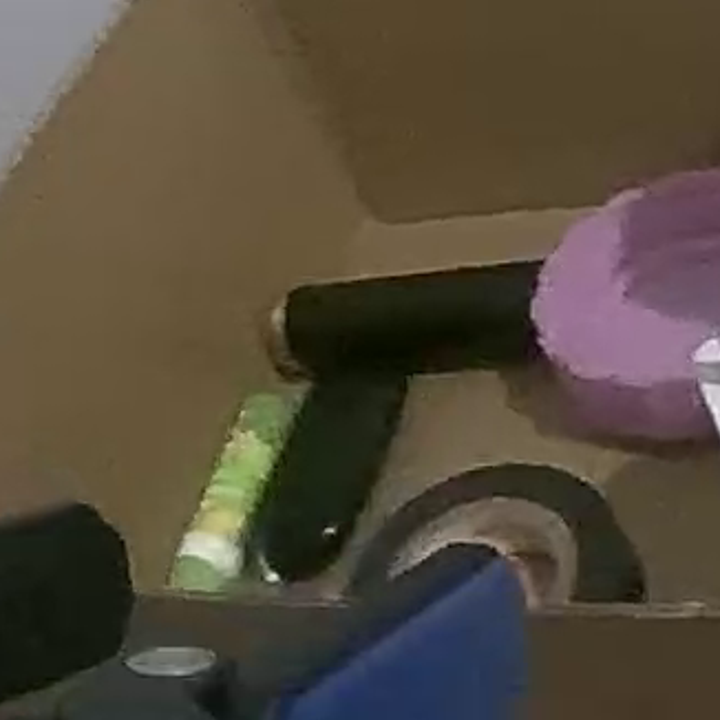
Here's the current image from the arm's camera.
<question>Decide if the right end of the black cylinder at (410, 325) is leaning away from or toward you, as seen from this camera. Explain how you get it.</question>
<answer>Ends: right (549, 309); left (270, 341)
Axis, left to right (right, down, forward): [0.90, -0.10, -0.43]
Result: Toward.</answer>
